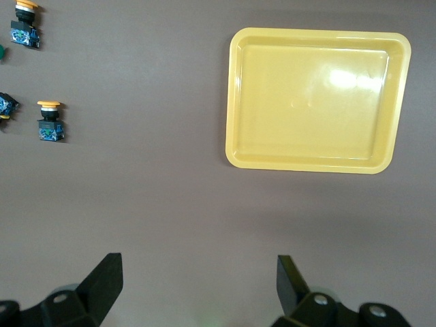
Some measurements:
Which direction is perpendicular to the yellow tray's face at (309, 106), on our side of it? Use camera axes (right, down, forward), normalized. (-0.04, 0.21, -0.98)
